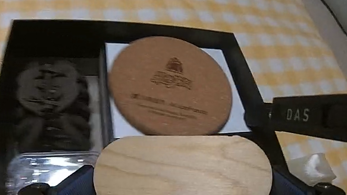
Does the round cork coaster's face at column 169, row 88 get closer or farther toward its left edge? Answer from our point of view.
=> closer
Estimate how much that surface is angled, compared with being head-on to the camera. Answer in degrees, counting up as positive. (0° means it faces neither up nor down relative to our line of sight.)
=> 37
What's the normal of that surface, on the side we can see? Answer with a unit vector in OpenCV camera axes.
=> x=0.29, y=-0.55, z=-0.78
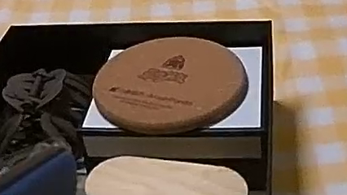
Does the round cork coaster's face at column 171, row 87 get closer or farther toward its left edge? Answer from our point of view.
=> farther
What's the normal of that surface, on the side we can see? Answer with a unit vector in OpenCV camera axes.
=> x=-0.11, y=-0.80, z=-0.59
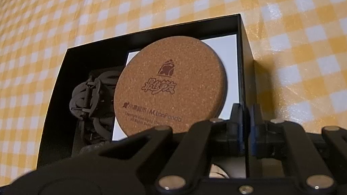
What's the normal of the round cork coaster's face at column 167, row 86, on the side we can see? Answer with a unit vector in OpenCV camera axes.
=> x=-0.42, y=-0.41, z=-0.81
